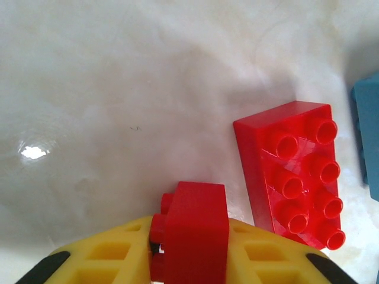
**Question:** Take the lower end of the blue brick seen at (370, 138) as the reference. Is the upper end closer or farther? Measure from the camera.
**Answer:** closer

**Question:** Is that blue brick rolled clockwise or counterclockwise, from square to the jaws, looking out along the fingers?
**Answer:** CCW

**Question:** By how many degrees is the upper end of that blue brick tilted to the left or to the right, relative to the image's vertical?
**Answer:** 4° left

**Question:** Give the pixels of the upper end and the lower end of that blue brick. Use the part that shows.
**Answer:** (365, 75) and (375, 201)

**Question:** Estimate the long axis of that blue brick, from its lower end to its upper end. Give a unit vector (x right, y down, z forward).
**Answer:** (-0.34, -0.87, -0.35)

